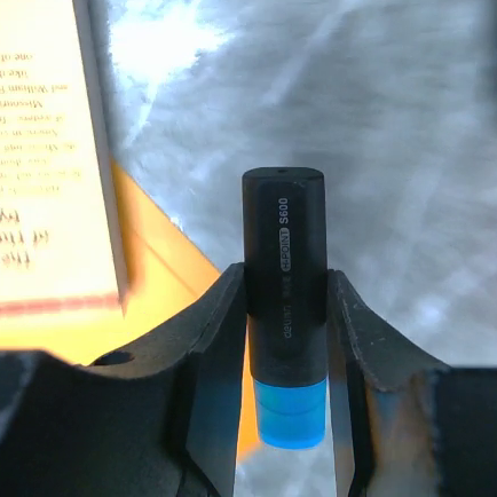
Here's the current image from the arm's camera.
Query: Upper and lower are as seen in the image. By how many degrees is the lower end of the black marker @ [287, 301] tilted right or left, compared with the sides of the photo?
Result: right by 1°
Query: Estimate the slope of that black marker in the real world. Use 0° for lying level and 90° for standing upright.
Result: 5°
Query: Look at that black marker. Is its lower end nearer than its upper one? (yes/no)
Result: no
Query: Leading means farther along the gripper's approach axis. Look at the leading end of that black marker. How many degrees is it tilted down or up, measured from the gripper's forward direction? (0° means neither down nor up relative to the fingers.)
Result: up by 52°
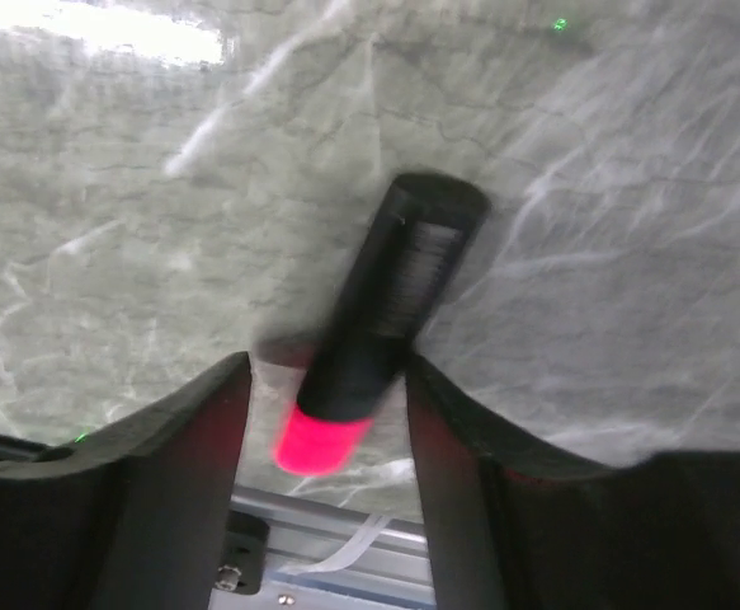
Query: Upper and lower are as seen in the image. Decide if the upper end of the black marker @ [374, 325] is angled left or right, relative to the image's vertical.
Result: right
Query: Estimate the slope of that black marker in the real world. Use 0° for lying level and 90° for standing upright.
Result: 2°
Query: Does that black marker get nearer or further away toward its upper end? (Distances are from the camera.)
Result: nearer
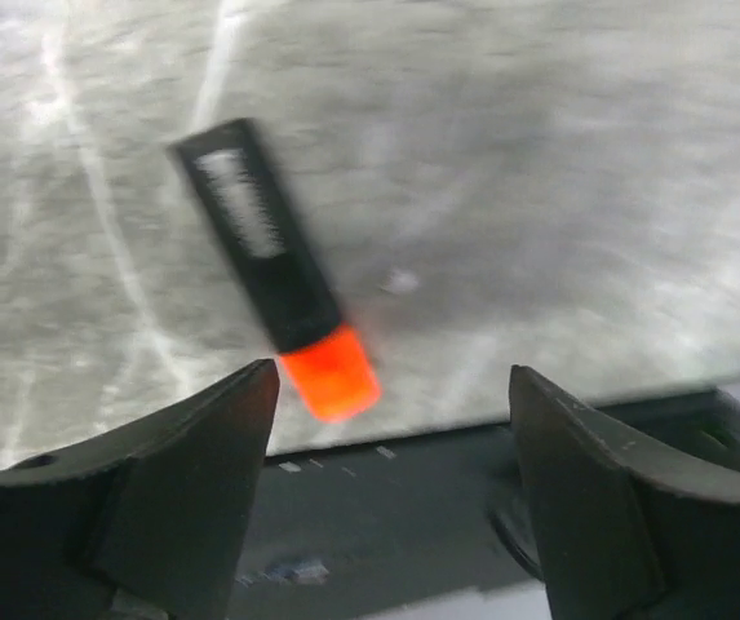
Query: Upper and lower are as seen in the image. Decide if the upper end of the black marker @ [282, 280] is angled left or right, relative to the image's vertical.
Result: left
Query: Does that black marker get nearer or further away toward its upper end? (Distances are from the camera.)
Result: nearer
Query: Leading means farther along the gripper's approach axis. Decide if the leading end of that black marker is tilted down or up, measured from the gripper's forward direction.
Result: up
